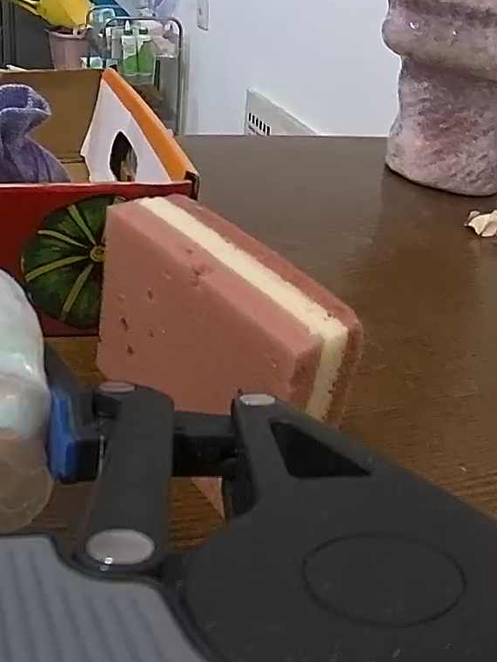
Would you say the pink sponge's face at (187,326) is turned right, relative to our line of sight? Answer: no
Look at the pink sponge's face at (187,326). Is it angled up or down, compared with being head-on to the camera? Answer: down
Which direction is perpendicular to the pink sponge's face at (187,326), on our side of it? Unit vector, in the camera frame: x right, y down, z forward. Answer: x=-0.76, y=0.22, z=-0.61
